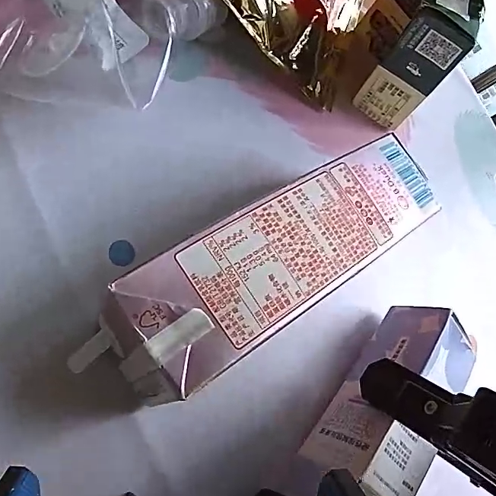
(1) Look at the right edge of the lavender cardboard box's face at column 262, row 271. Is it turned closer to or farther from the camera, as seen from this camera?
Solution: farther
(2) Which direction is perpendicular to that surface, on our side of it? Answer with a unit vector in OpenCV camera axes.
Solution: x=0.38, y=-0.34, z=-0.86
